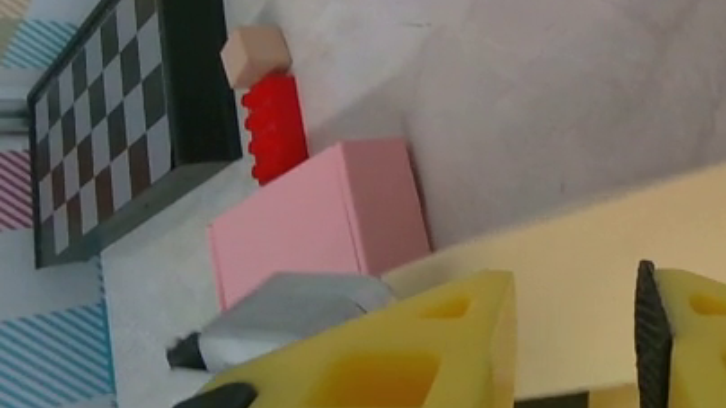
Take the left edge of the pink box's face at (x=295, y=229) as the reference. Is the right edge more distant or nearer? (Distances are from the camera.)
Nearer
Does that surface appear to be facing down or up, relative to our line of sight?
Down
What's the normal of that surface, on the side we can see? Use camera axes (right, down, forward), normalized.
x=-0.81, y=0.12, z=-0.57
